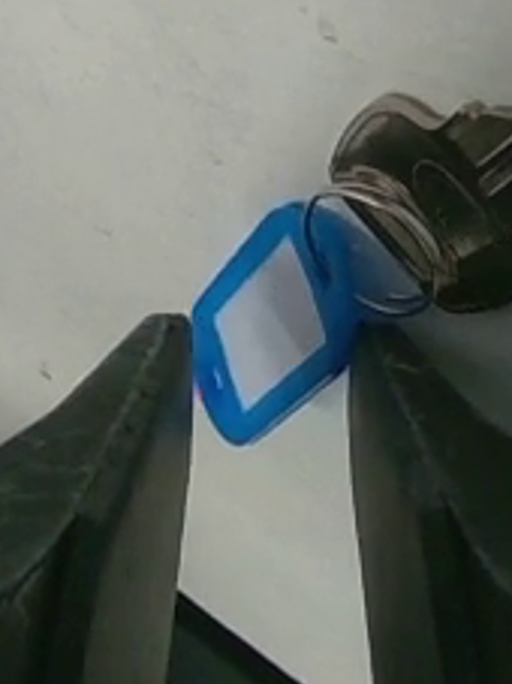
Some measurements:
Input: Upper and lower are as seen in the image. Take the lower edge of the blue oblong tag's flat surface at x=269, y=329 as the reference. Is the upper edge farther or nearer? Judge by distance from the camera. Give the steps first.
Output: Normal (right, down, forward): [-0.77, 0.31, -0.55]
Result: Nearer
